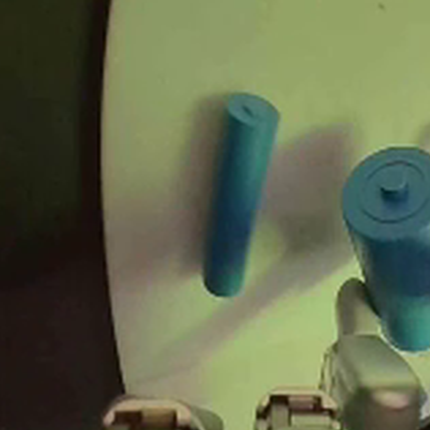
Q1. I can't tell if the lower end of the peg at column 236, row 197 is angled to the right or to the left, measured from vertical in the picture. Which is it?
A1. Left

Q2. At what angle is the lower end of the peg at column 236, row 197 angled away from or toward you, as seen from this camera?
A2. Away by 35 degrees

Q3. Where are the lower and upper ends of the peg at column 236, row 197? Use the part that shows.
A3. column 220, row 296 and column 260, row 98

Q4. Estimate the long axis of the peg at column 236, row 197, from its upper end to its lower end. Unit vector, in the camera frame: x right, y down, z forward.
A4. [-0.14, 0.79, 0.59]

